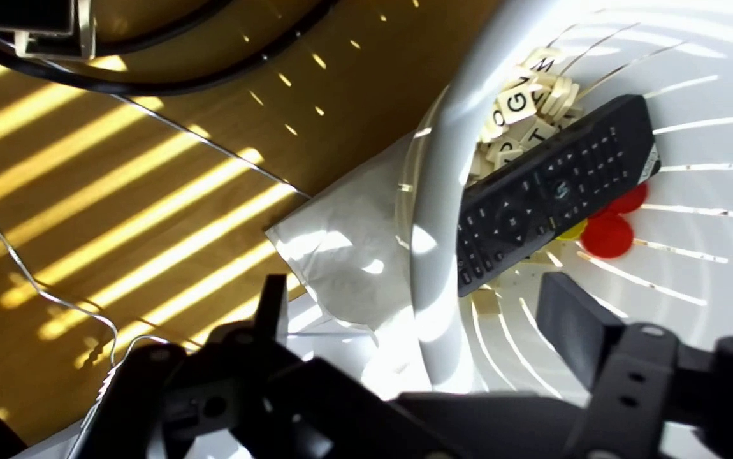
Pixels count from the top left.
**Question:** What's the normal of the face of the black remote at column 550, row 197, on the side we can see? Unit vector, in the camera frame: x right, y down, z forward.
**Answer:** x=0.33, y=0.21, z=-0.92

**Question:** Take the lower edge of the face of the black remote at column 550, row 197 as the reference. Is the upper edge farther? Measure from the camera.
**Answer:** no

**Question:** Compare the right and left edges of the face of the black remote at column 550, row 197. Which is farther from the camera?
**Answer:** right

